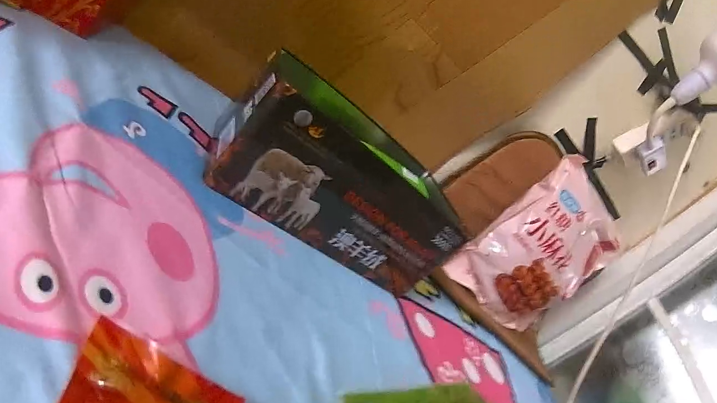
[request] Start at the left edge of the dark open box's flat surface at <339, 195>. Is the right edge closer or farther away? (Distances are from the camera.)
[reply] farther away
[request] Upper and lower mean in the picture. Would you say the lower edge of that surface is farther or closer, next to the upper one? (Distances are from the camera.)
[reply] farther
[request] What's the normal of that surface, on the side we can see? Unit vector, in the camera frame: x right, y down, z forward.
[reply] [0.20, 0.53, -0.82]
